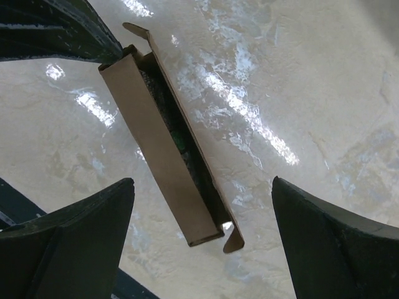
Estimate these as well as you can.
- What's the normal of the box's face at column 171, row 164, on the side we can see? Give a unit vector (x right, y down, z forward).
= [-0.10, 0.22, -0.97]
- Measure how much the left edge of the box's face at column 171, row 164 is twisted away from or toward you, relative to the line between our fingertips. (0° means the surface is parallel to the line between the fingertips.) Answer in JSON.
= {"direction": "away", "degrees": 4}
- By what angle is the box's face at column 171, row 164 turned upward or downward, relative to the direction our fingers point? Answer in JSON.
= {"direction": "up", "degrees": 36}
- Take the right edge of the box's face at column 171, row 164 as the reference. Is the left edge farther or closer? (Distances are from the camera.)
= farther
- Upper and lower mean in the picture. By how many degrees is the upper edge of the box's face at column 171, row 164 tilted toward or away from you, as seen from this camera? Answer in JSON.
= {"direction": "toward", "degrees": 17}
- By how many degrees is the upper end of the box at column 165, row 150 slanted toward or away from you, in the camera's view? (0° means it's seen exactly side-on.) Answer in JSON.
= {"direction": "toward", "degrees": 7}
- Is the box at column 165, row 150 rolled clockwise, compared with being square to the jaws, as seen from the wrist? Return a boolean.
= false
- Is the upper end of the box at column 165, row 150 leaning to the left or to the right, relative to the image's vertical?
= left
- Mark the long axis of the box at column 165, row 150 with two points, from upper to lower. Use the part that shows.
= column 102, row 32 and column 224, row 258
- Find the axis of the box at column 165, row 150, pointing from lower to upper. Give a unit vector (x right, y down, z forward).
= [-0.45, -0.88, -0.16]
